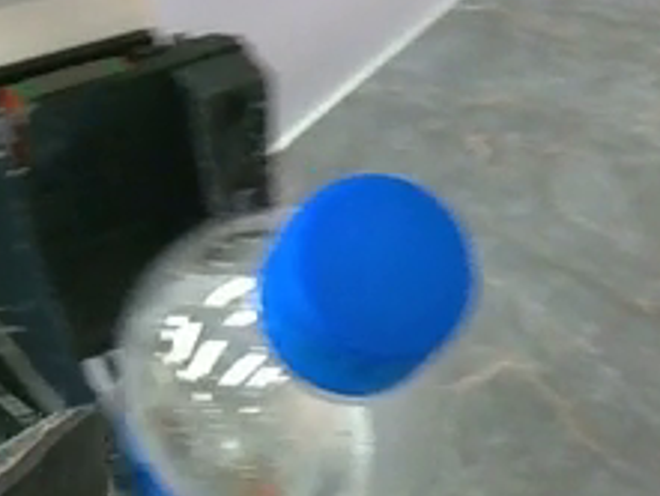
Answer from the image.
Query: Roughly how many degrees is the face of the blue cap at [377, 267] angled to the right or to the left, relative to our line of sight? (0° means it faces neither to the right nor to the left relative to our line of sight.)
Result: To the right by 16 degrees.
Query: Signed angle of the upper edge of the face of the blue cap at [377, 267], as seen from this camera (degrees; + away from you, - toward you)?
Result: 17
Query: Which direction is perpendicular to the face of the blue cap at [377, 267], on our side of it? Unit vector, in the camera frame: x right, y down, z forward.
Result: (0.22, -0.30, -0.93)
